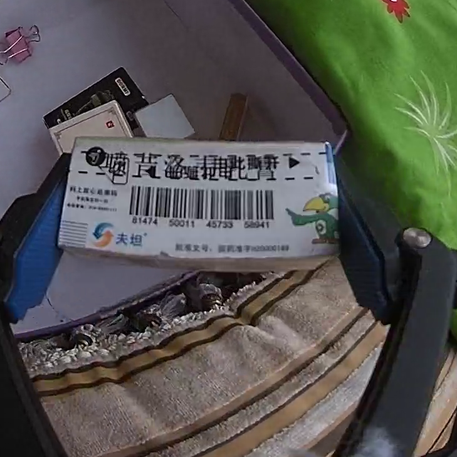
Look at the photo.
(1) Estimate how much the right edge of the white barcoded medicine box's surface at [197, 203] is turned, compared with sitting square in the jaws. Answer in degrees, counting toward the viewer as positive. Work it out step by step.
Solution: Normal (right, down, forward): (0.05, -0.17, -0.98)
Line between the fingertips: (1.00, -0.01, 0.07)
Result: 1
